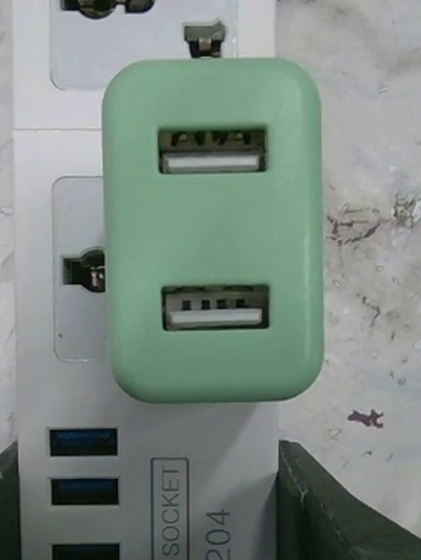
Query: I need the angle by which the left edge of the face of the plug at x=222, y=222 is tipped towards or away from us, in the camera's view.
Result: towards us by 2 degrees
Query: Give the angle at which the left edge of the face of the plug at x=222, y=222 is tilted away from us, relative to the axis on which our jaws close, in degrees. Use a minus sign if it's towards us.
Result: 1
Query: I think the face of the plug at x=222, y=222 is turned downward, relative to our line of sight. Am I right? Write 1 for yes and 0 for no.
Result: 0
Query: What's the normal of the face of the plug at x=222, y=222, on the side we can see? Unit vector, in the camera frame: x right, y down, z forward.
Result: (0.02, -0.07, -1.00)
